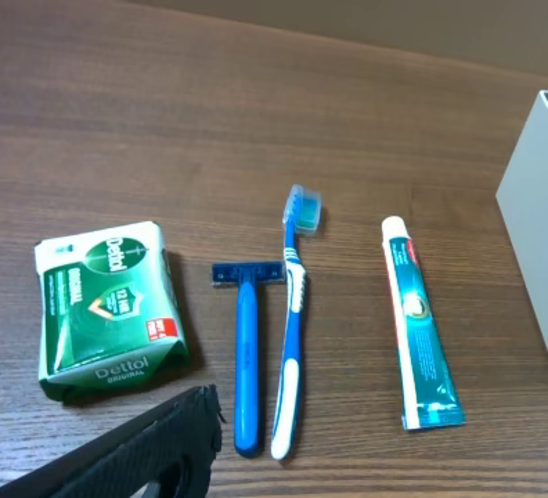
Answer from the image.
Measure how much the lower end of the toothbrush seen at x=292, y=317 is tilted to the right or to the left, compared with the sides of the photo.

Left by 3 deg

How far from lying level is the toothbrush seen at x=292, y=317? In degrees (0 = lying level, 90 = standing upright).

0 deg

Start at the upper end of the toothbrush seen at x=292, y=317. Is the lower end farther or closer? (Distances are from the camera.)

Closer

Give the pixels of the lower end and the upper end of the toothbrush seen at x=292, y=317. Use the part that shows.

x=286, y=459 and x=299, y=185

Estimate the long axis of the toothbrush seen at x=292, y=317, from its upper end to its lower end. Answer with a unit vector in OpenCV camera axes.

x=-0.07, y=0.73, z=-0.68

